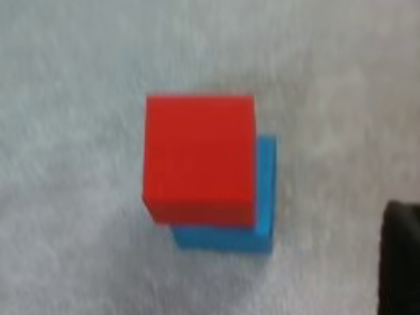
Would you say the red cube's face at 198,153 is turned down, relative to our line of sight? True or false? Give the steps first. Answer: Normal (right, down, forward): x=-0.05, y=-0.28, z=-0.96
Result: False
